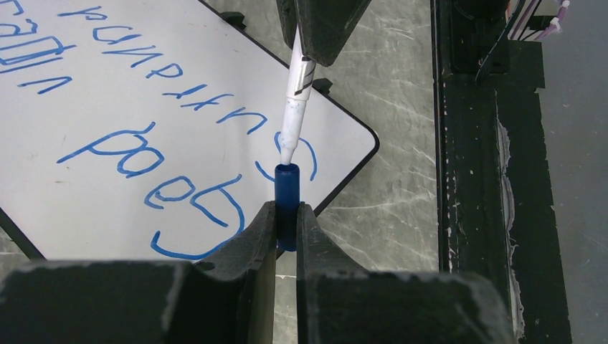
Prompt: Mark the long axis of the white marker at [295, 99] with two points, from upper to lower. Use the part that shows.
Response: [306, 29] and [285, 164]

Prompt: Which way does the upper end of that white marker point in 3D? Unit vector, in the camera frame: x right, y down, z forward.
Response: x=0.16, y=-0.89, z=-0.42

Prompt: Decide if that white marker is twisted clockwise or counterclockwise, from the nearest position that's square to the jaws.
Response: CW

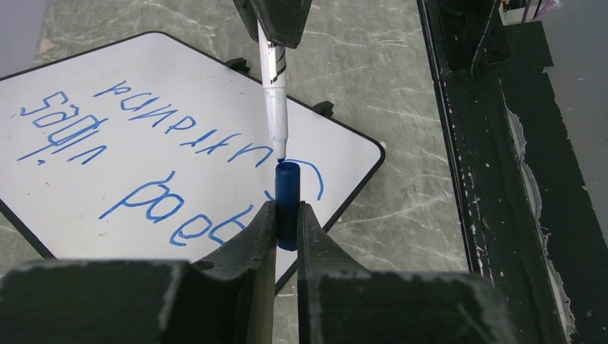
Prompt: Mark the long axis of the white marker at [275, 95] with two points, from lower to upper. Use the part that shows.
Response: [282, 161] and [268, 21]

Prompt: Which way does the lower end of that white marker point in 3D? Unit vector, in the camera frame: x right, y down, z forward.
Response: x=0.07, y=0.95, z=0.31

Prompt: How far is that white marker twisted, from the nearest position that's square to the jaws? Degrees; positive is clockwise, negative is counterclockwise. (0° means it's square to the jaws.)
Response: -5

